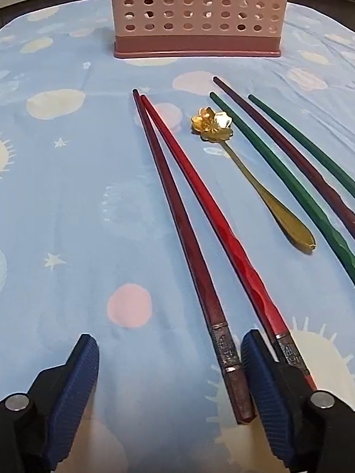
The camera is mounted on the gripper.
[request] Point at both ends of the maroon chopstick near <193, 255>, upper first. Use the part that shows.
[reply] <134, 89> and <247, 422>
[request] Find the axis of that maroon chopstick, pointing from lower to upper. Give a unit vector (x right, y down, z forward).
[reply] [-0.25, -0.77, 0.58]
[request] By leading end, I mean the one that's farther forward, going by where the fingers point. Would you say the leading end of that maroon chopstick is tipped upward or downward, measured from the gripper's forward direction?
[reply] up
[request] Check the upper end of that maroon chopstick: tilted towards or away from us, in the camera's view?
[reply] away
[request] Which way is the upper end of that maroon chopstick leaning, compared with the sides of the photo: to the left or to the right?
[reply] left
